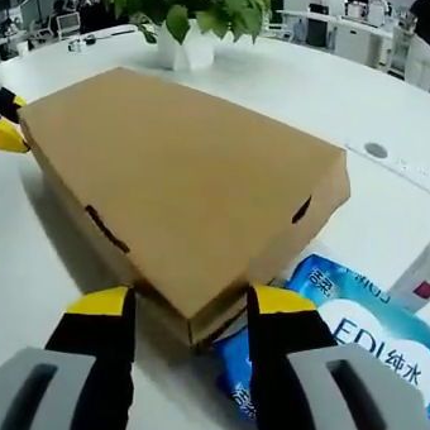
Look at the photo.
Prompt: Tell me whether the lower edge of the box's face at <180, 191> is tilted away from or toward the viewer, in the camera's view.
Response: toward the viewer

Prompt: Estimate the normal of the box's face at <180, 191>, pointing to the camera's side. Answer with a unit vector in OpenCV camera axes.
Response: x=-0.01, y=-0.65, z=-0.76

